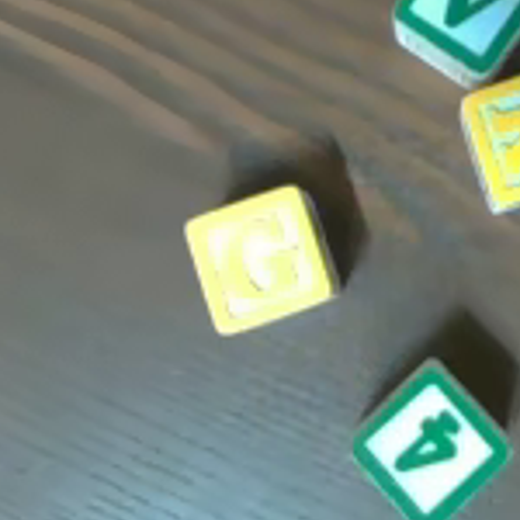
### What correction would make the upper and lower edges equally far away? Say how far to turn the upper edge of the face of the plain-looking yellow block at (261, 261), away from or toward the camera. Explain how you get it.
Normal (right, down, forward): (-0.15, -0.02, -0.99)
Result: Turn it toward the camera by 1°

